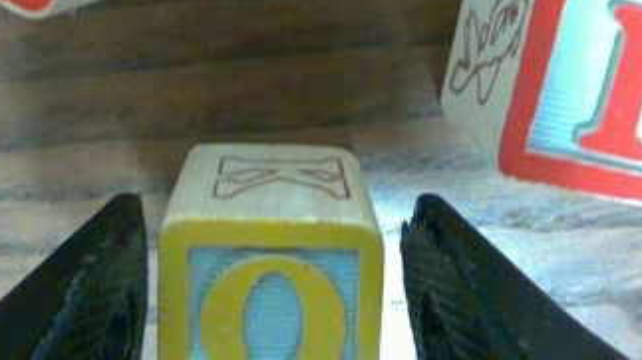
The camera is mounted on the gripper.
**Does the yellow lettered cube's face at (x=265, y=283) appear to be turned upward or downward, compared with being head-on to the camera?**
Downward

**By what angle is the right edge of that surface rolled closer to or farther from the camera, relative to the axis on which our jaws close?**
Closer to the camera by 1 deg

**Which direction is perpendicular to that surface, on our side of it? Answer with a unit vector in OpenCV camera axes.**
[0.06, 0.35, -0.93]

